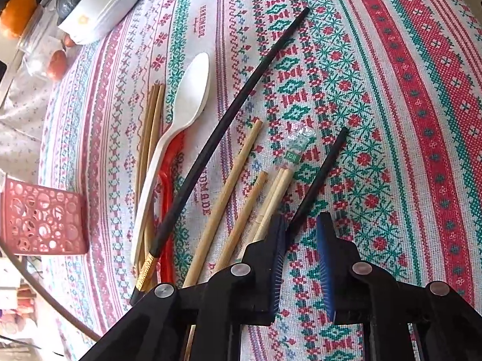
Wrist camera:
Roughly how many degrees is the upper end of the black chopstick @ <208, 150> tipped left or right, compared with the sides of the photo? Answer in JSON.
{"direction": "right", "degrees": 31}
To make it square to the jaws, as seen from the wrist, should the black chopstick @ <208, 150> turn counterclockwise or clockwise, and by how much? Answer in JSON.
{"turn": "counterclockwise", "degrees": 32}
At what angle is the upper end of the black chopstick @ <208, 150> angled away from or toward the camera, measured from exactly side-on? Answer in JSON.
{"direction": "toward", "degrees": 3}
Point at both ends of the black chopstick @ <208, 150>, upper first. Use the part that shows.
<308, 8> and <132, 305>
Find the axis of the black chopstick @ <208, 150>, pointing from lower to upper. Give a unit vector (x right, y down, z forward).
(0.51, -0.86, -0.07)
